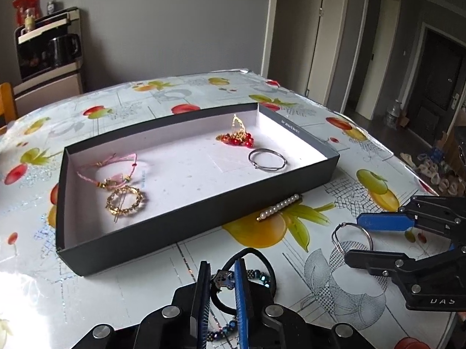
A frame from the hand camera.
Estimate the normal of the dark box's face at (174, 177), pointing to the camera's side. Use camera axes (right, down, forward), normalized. x=0.09, y=-0.78, z=-0.62
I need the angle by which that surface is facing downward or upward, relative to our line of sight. 51 deg upward
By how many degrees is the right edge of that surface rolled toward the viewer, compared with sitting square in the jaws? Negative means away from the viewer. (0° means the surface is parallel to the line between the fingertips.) -3
